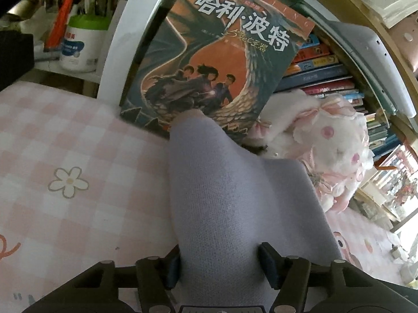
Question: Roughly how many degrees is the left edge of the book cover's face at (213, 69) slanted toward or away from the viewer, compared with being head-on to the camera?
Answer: 4 deg away.

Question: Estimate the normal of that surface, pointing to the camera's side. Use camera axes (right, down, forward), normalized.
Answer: x=-0.08, y=0.31, z=-0.95

